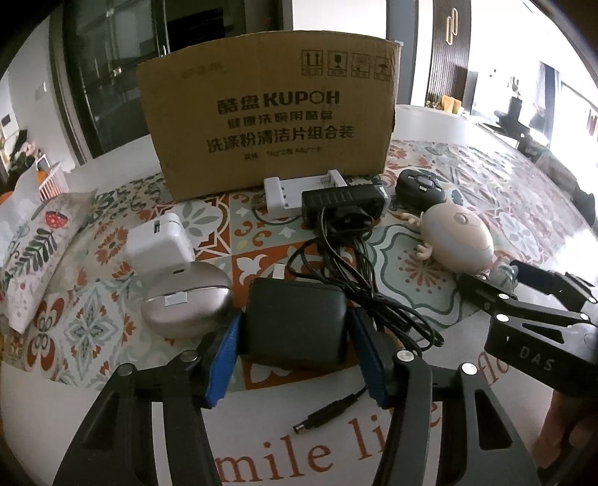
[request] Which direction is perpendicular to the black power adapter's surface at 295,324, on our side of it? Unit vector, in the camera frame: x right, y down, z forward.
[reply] x=0.00, y=-0.53, z=-0.85
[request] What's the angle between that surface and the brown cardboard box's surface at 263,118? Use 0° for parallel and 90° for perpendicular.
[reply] 80 degrees
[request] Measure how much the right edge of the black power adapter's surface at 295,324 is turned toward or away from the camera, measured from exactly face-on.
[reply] toward by 1 degree
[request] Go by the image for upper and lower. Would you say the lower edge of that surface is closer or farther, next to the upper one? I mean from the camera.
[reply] closer
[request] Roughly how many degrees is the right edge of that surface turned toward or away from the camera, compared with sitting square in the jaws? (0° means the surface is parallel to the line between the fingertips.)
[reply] toward by 1 degree
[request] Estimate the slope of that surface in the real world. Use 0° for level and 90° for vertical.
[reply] 11 degrees
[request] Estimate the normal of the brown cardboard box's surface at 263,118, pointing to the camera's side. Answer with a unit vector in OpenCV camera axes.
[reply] x=0.18, y=0.73, z=-0.66
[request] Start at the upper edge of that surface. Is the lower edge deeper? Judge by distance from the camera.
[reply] yes
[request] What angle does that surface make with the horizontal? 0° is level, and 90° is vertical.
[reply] 89 degrees
